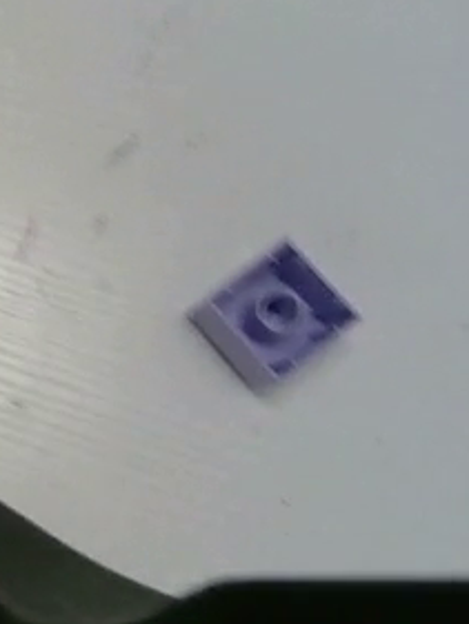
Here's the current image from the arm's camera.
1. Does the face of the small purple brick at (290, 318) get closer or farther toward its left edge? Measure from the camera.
Closer.
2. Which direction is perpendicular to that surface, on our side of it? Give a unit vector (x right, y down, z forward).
[0.20, -0.21, -0.96]
